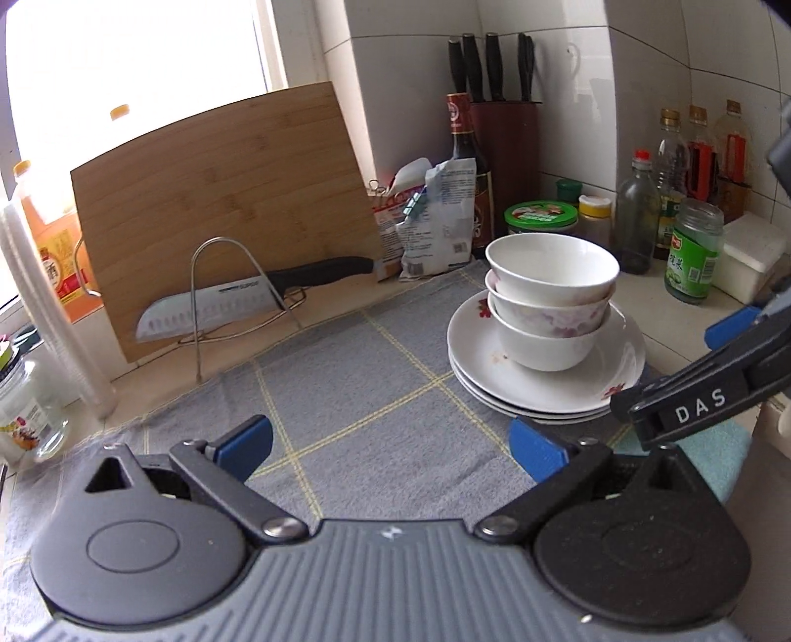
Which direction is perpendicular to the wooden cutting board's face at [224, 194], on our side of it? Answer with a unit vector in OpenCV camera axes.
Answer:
x=0.42, y=0.13, z=-0.90
